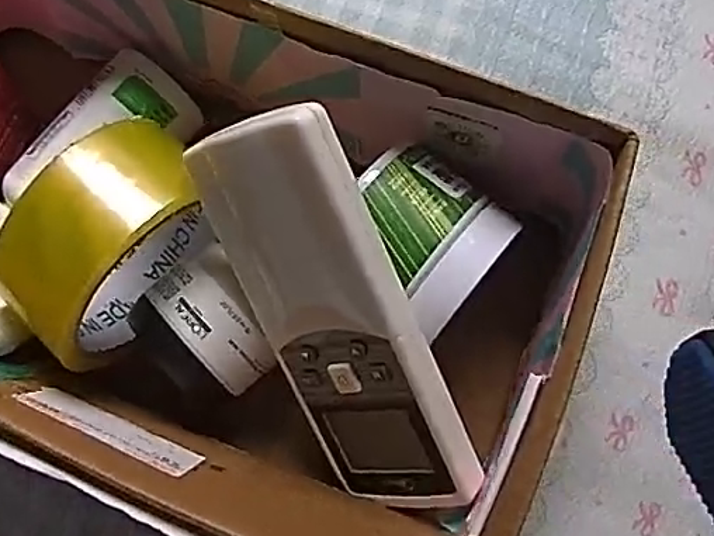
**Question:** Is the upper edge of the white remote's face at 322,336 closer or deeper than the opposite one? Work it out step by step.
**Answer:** Normal (right, down, forward): (-0.47, 0.48, -0.74)
Result: closer

